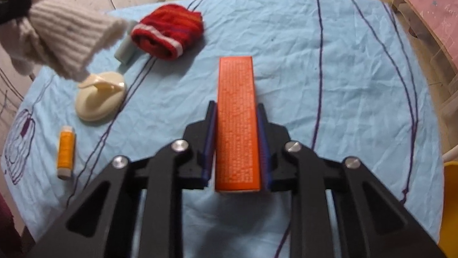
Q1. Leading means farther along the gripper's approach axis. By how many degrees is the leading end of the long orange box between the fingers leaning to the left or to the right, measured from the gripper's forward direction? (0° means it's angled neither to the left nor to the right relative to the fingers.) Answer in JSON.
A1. {"direction": "left", "degrees": 1}

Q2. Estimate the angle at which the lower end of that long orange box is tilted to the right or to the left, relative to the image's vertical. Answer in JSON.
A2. {"direction": "right", "degrees": 1}

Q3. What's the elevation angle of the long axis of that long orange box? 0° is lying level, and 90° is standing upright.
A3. 3°

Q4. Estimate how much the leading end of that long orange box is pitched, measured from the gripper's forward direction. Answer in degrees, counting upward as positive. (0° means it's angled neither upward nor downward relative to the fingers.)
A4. 35

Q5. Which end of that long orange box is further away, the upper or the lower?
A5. Upper

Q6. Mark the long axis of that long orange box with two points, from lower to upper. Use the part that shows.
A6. column 238, row 191 and column 235, row 56

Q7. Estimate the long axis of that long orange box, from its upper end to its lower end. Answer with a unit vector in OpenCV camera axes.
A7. [0.00, 0.94, -0.35]

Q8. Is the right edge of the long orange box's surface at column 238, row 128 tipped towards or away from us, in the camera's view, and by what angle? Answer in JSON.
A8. {"direction": "towards", "degrees": 1}

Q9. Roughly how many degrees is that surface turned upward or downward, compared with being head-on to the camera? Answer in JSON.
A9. {"direction": "up", "degrees": 20}

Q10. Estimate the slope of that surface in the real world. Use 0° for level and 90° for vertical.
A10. 8°

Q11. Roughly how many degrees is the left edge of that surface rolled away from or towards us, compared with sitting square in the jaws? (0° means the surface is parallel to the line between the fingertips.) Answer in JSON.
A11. {"direction": "away", "degrees": 2}

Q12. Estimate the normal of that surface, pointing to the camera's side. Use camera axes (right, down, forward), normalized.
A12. [-0.06, -0.35, -0.94]

